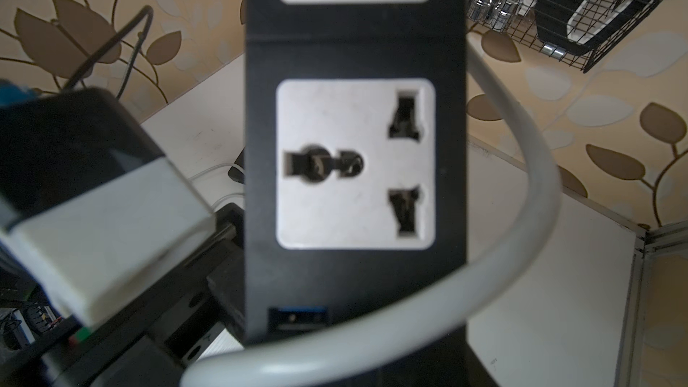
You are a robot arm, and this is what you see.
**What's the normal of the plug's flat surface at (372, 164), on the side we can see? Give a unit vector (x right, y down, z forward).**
[-0.02, 0.04, -1.00]

